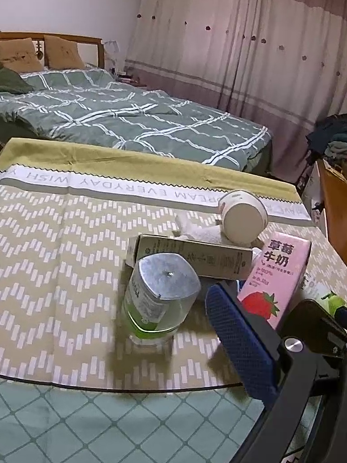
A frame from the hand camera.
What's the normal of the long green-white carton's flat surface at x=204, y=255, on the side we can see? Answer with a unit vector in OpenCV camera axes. x=0.27, y=0.09, z=-0.96
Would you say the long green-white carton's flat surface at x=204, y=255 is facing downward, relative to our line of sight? yes
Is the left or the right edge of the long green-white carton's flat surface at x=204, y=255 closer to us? left
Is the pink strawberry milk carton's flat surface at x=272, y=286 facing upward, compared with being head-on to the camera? yes
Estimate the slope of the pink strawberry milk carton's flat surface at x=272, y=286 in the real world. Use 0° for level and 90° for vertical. 28°
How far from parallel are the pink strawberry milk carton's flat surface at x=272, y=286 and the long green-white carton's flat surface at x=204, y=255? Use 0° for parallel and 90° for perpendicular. 57°
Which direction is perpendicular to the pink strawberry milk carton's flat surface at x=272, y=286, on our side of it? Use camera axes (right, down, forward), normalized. x=-0.19, y=-0.70, z=-0.69
